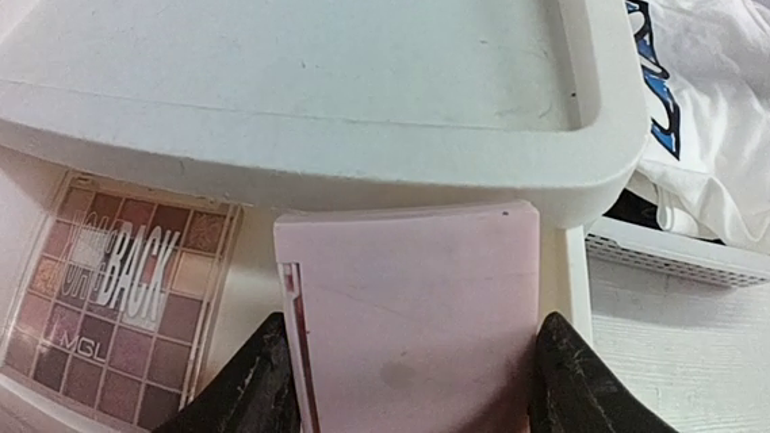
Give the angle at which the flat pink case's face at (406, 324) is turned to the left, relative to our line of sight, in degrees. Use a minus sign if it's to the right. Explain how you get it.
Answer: Normal (right, down, forward): (0.01, 0.15, -0.99)
Result: -3
